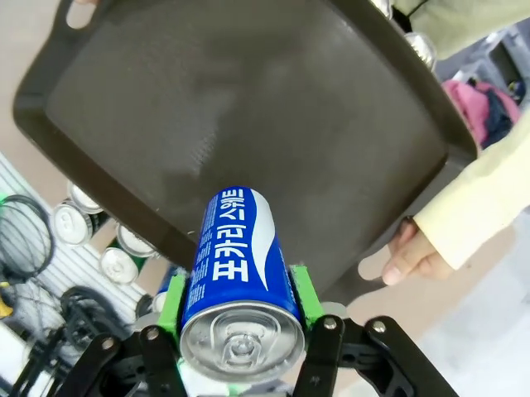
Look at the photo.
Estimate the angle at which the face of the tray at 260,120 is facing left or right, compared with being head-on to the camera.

Right by 4 degrees.

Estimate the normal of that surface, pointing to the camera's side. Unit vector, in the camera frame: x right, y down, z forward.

(0.08, 0.34, -0.94)

